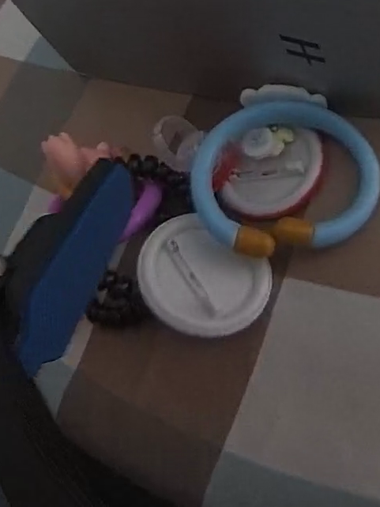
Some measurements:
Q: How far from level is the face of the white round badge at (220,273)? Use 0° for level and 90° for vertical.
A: 27 degrees
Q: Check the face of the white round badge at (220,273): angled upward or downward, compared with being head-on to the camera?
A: upward
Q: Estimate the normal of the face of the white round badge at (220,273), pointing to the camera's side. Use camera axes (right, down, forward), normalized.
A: [-0.01, -0.32, -0.95]
